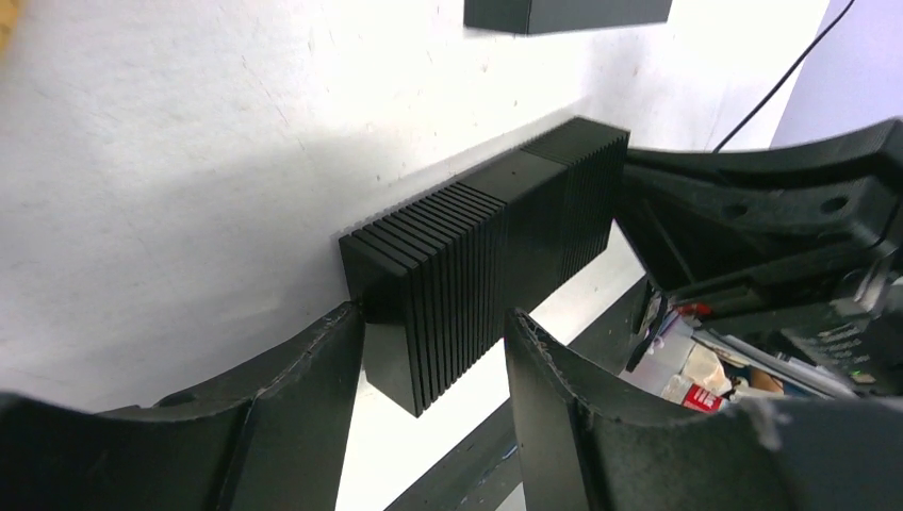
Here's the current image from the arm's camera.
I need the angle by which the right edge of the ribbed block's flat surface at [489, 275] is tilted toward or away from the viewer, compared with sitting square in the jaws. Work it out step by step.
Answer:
Normal (right, down, forward): (0.72, 0.36, -0.59)
Line between the fingertips: (1.00, 0.01, -0.01)
Result: 47 deg away from the viewer
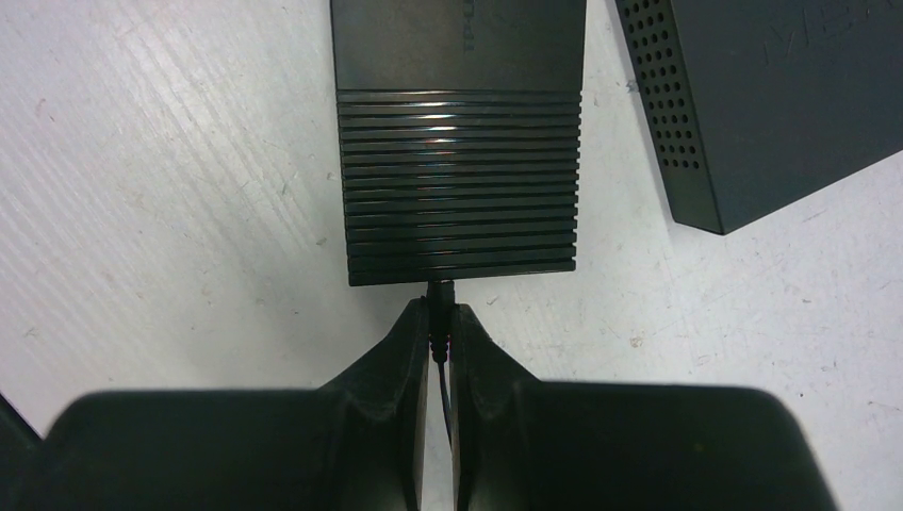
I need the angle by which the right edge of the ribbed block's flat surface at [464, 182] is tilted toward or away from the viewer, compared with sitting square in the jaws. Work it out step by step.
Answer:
Normal (right, down, forward): (0.17, 0.22, -0.96)
Line between the fingertips: (1.00, 0.00, 0.01)
Result: 9 deg away from the viewer
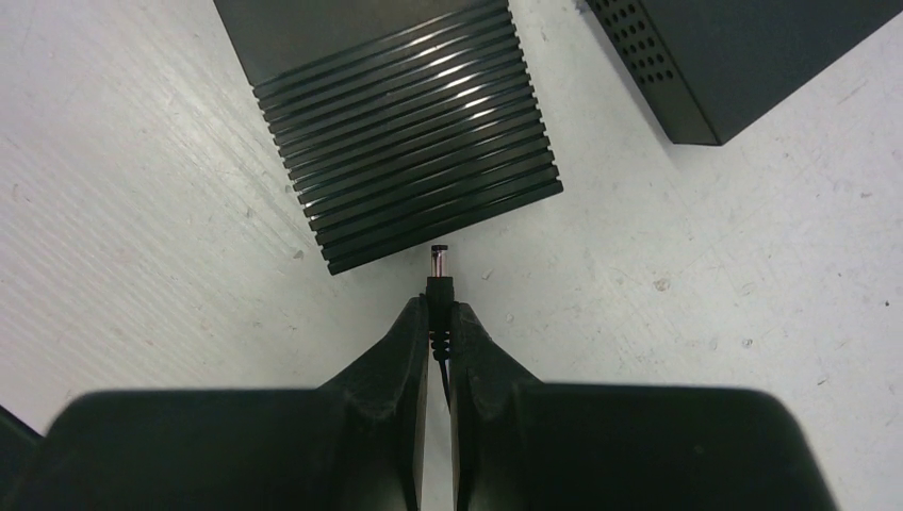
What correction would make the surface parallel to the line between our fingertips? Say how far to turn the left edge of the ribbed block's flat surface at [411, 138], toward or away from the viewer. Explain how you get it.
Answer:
Normal (right, down, forward): (0.06, 0.25, -0.97)
Line between the fingertips: (1.00, 0.00, 0.01)
Result: turn it 3 deg away from the viewer
